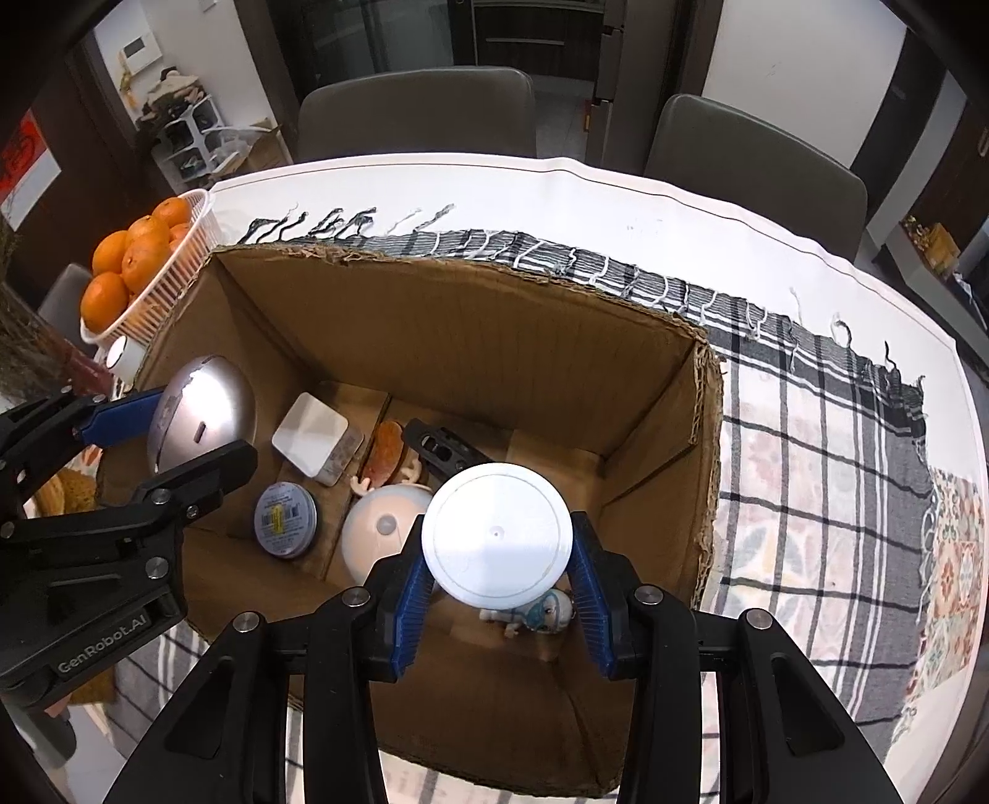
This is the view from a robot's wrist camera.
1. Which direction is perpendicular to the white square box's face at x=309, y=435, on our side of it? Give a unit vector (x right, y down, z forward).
x=-0.16, y=-0.40, z=-0.90
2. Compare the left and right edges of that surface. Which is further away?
the left edge
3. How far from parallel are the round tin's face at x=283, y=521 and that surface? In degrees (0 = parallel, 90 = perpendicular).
8°
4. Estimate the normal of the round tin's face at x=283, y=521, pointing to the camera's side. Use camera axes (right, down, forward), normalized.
x=-0.02, y=-0.40, z=-0.92
